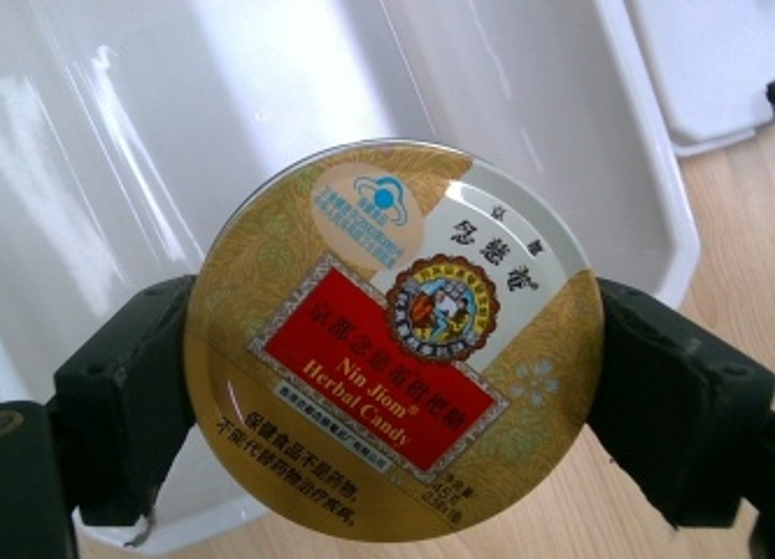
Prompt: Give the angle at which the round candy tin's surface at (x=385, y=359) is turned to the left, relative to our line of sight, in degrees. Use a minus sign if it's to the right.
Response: -7

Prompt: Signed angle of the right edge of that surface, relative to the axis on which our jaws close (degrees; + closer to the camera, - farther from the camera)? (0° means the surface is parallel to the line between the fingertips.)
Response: -1

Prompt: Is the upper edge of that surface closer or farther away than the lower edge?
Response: Closer

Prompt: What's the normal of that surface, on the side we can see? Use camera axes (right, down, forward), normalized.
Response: x=0.11, y=0.20, z=-0.97

